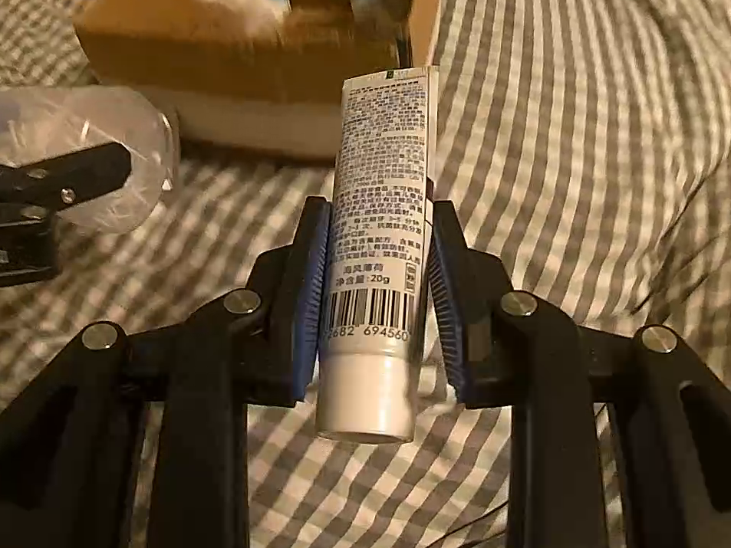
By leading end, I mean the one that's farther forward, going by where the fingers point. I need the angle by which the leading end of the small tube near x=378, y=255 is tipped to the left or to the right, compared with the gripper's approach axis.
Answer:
to the right by 5 degrees
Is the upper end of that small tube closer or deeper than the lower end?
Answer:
deeper
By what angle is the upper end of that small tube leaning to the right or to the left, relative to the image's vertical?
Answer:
to the right by 5 degrees
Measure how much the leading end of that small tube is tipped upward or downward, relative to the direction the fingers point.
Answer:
upward by 31 degrees
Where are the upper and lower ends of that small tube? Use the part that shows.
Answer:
x=394, y=64 and x=361, y=442
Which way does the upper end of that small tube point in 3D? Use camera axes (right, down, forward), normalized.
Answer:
(0.09, -0.92, 0.37)
